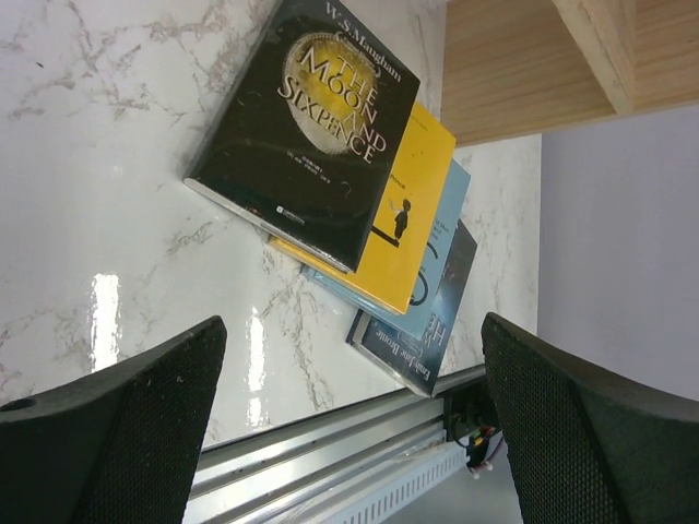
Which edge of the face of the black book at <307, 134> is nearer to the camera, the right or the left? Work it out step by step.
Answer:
Normal (right, down, forward): x=0.59, y=-0.08, z=-0.80
Result: Left.
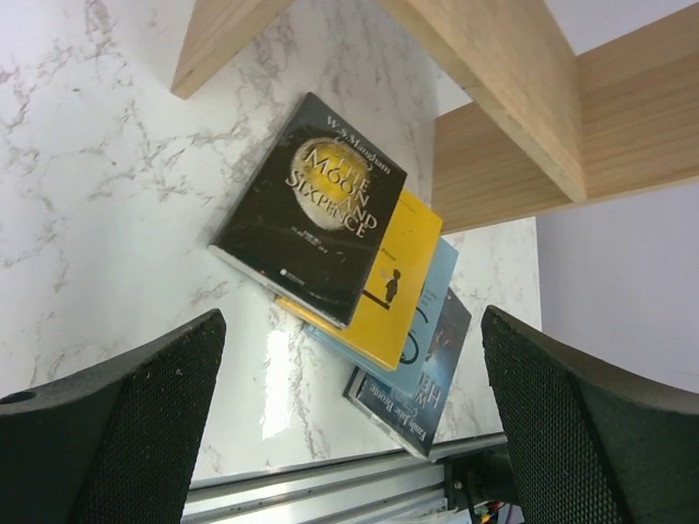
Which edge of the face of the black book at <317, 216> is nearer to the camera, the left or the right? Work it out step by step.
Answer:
Normal (right, down, forward): x=0.55, y=-0.25, z=-0.80
Result: Left.
